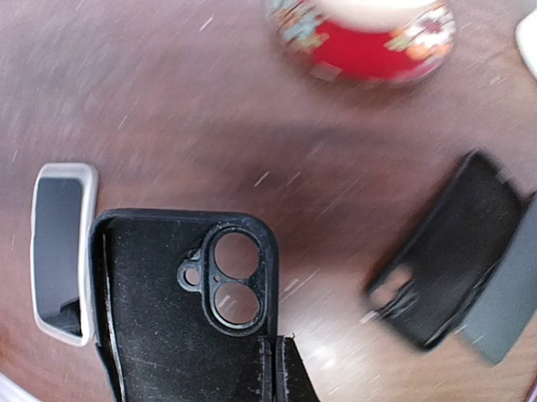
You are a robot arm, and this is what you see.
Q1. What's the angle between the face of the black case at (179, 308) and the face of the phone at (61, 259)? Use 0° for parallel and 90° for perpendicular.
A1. 4 deg

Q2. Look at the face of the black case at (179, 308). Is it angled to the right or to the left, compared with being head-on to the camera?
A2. to the left

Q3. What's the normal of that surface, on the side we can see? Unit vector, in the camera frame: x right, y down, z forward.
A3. x=-0.09, y=-0.02, z=-1.00

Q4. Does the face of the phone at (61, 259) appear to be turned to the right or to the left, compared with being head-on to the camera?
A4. to the left

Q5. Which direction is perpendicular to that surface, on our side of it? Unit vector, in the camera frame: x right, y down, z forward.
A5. x=-0.11, y=-0.08, z=-0.99

